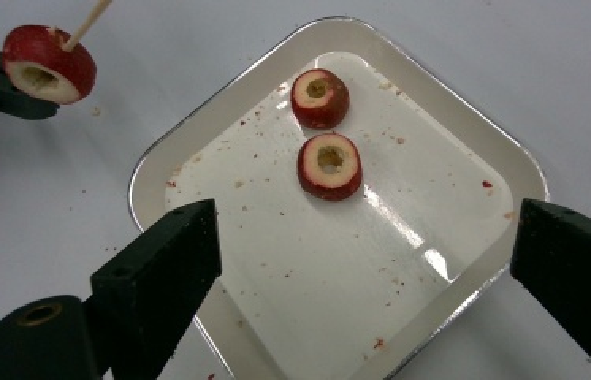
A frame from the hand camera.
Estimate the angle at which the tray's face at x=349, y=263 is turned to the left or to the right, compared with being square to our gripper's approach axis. 11 degrees left
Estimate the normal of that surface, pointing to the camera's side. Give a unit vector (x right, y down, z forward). (-0.25, -0.31, -0.92)
